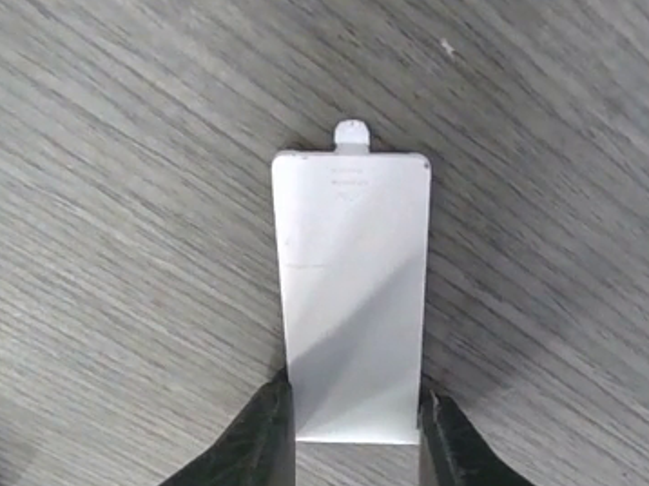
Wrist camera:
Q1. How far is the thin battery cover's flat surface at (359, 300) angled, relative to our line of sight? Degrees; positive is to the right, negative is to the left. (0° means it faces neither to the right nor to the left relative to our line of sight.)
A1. -3

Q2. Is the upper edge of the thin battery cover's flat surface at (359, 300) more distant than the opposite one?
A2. no

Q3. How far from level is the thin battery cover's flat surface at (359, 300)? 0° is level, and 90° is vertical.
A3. 2°

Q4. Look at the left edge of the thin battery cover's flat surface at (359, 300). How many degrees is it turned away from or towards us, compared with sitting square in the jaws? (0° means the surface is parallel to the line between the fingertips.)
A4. 1° away

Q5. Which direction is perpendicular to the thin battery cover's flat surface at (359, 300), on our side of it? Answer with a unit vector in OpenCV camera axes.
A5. (-0.08, 0.51, -0.85)

